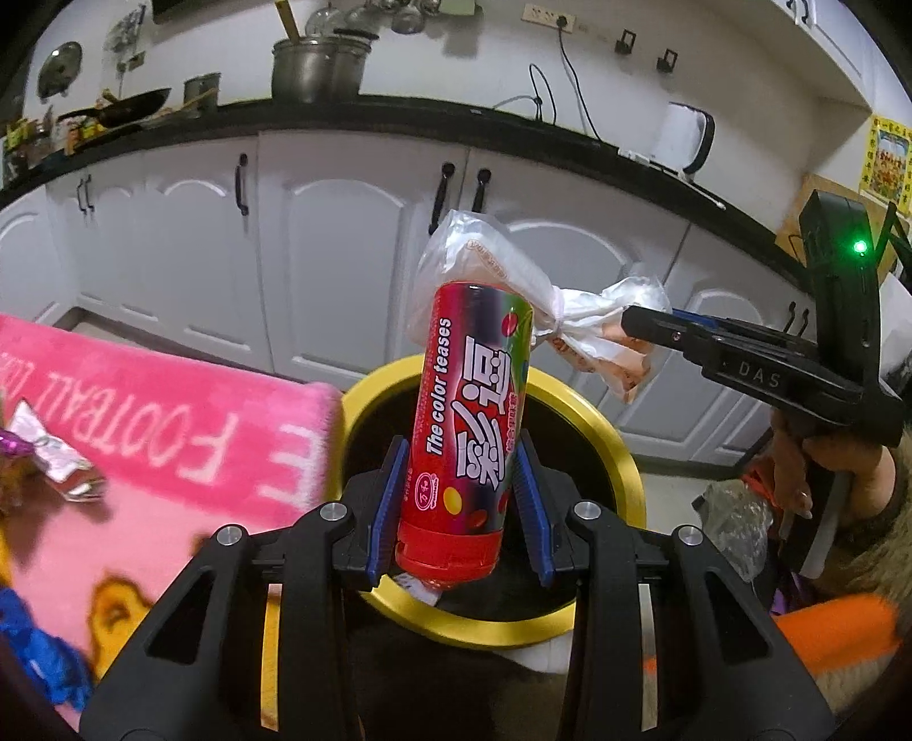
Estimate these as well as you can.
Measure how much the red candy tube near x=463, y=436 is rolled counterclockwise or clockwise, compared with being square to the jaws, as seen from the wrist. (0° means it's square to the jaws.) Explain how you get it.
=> Ends: upper x=479, y=281; lower x=445, y=589
Axis, lower to upper (right, down, forward): x=0.11, y=-0.99, z=0.09
Fingers: x=-0.01, y=-0.29, z=0.96
Result: clockwise by 6°
